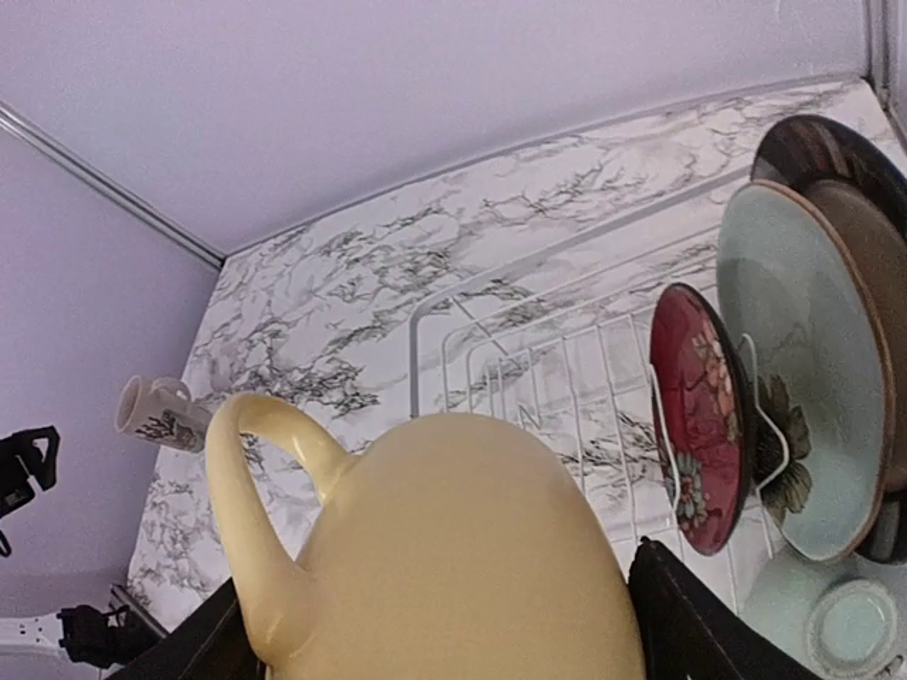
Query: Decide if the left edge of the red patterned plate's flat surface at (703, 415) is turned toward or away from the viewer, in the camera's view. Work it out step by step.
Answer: Normal (right, down, forward): (-0.99, 0.10, 0.07)
Result: away
